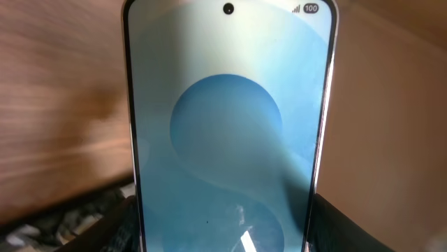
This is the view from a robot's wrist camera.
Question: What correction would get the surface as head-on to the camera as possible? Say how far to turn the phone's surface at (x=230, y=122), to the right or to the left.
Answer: turn it left by 1 degree

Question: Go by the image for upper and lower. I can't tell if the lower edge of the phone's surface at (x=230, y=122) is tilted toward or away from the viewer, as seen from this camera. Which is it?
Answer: away

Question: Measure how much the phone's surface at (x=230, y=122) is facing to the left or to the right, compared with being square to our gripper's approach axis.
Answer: 0 degrees

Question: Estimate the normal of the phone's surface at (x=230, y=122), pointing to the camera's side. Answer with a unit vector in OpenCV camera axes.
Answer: (-0.01, 0.19, -0.98)

